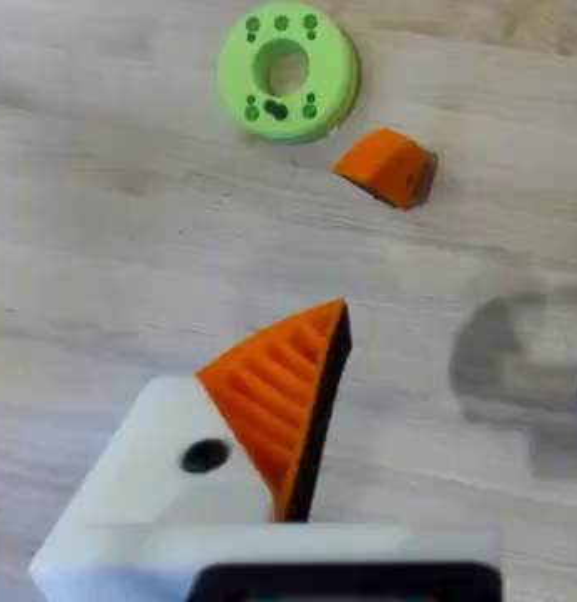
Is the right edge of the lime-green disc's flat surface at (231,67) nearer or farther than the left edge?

nearer

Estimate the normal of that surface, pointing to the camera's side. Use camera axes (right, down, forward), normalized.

x=-0.41, y=0.00, z=-0.91

